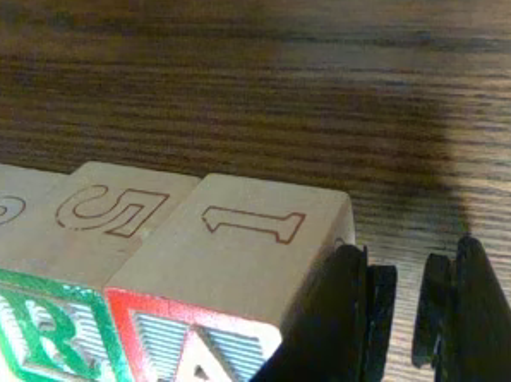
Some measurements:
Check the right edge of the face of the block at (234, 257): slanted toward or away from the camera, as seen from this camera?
Toward the camera
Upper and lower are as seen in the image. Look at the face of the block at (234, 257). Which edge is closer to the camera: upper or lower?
The lower edge
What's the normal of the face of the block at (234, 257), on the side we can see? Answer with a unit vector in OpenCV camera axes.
x=-0.18, y=-0.76, z=-0.62
